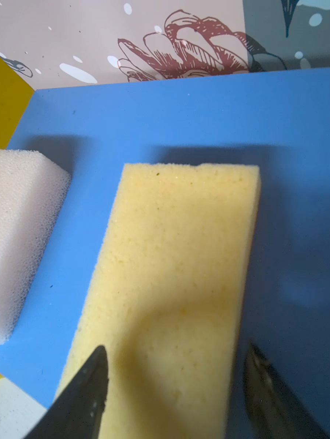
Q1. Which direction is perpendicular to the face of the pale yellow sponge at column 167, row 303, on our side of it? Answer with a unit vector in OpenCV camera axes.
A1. (-0.38, -0.35, -0.86)

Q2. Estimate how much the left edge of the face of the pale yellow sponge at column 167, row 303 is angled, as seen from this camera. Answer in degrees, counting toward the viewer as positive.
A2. -22

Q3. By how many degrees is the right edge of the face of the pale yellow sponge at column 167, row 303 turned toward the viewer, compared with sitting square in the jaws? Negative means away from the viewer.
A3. 20

